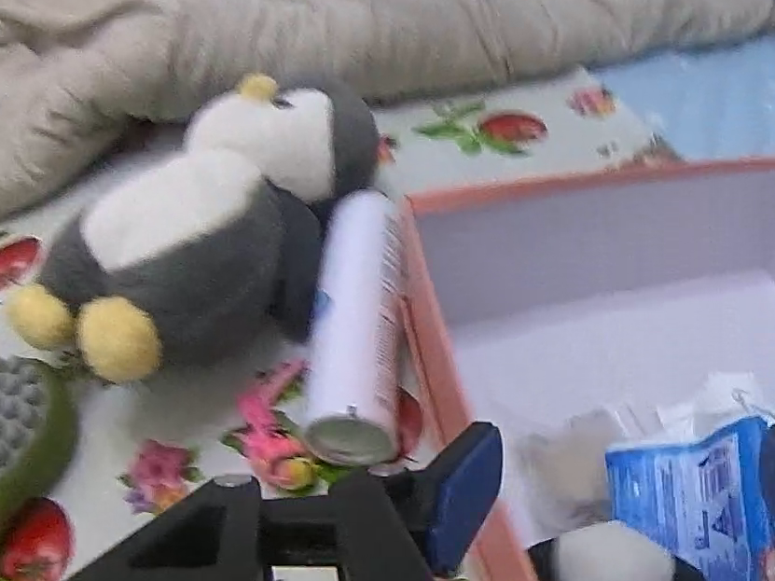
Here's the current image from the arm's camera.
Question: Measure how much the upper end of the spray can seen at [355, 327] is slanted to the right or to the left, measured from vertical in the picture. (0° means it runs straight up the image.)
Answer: 3 deg right

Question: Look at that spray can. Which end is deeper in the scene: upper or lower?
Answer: upper

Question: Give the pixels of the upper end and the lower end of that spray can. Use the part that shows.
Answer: [365, 188] and [352, 466]

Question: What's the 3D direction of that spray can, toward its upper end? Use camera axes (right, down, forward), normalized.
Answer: x=0.02, y=-0.73, z=0.68

